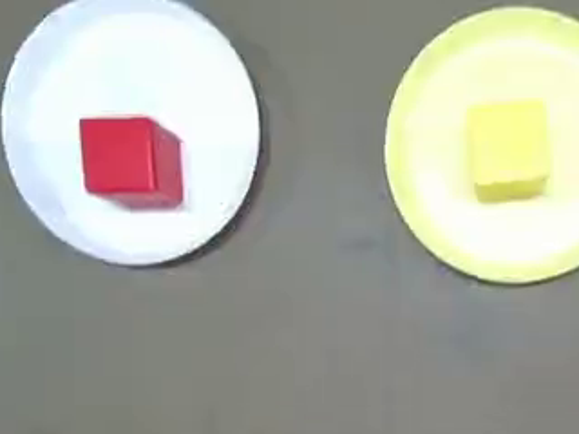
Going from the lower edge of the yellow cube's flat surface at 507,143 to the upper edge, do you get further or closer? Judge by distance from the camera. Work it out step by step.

Normal (right, down, forward): [-0.28, -0.12, -0.95]
Result: Further

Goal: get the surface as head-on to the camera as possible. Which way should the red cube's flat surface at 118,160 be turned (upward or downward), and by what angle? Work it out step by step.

Normal (right, down, forward): [-0.20, -0.15, -0.97]
Result: Turn it down by 12°

